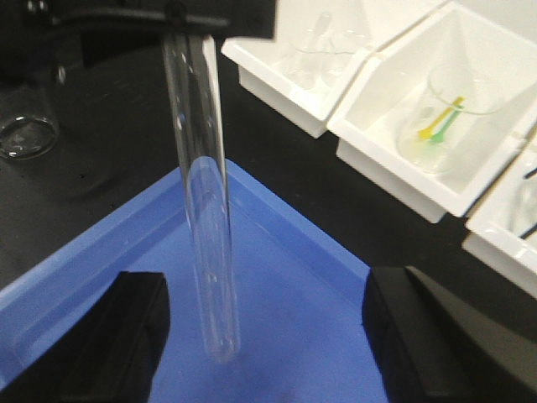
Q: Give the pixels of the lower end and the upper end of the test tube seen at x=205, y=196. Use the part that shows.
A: x=228, y=361 and x=181, y=32
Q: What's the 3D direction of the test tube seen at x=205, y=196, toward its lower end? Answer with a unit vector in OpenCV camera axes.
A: (0.01, 0.74, 0.68)
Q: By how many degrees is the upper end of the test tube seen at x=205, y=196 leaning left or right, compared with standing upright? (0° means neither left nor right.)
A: 6 degrees left
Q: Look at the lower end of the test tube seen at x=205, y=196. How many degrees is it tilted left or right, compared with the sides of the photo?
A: 8 degrees right
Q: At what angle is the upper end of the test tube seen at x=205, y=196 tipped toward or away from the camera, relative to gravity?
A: 12 degrees away
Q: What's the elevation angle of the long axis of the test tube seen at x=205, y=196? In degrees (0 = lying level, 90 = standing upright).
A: 76 degrees
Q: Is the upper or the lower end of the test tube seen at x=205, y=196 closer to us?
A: Upper
